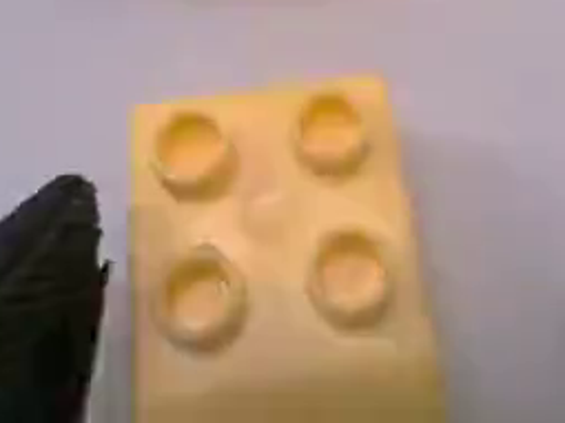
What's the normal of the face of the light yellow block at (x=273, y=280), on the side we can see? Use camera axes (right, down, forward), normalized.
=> (-0.04, -0.28, -0.96)
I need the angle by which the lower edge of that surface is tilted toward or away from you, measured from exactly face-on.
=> toward by 13 deg
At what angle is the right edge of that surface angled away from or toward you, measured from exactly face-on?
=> toward by 3 deg
